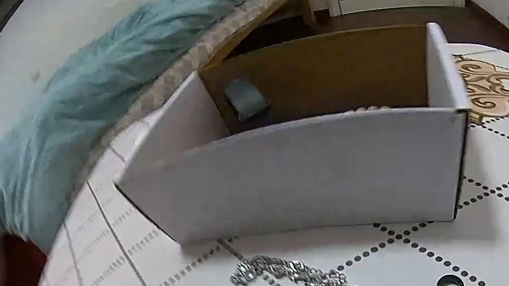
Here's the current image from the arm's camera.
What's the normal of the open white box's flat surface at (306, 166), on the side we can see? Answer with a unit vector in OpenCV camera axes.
[-0.24, 0.65, -0.72]
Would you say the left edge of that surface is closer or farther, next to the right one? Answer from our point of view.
farther
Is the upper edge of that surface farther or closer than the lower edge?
closer
